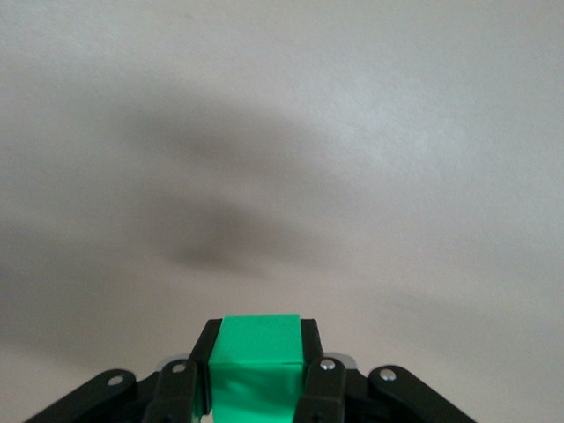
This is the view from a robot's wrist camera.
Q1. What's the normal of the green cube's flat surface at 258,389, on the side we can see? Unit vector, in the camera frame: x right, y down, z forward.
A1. (0.00, 0.16, -0.99)

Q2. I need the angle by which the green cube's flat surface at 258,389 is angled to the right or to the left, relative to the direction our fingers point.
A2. 0 degrees

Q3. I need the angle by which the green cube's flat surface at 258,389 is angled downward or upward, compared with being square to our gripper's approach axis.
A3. 3 degrees down

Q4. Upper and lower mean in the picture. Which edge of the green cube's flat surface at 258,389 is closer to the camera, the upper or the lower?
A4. upper

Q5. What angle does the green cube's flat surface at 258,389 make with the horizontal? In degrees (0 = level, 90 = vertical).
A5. 6 degrees

